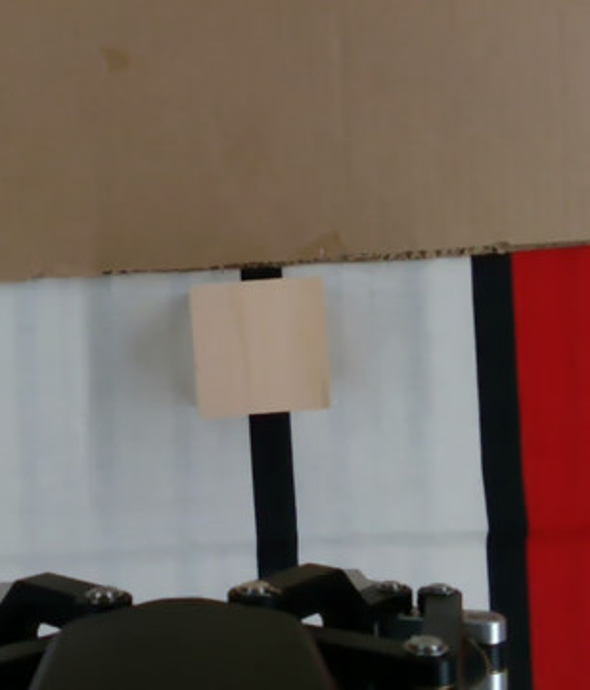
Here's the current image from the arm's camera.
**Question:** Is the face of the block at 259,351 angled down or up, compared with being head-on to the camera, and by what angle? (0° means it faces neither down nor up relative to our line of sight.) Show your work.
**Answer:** Normal (right, down, forward): (0.15, 0.03, -0.99)
Result: 2° down

